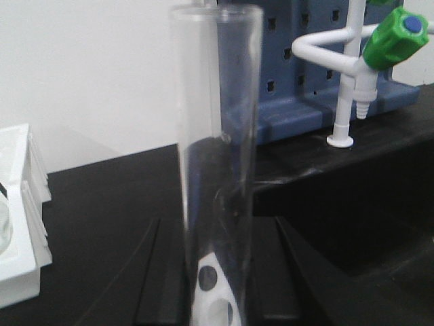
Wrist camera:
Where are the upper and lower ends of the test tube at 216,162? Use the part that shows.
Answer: 213,5 and 220,325
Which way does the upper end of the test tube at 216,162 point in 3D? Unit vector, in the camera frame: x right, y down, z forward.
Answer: [-0.02, -0.97, -0.24]
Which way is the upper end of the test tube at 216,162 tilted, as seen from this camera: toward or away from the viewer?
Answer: Toward the viewer
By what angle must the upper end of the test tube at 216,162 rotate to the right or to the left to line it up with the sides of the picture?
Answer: Turn it 1 degree to the right
